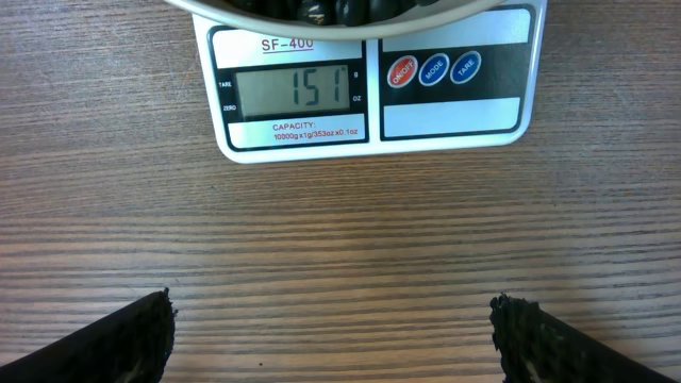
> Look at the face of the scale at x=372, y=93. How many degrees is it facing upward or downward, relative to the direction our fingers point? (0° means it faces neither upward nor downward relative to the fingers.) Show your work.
Normal (right, down, forward): x=0.02, y=0.37, z=-0.93
Fingers: x=0.01, y=-0.44, z=0.90
Result: 4 degrees upward
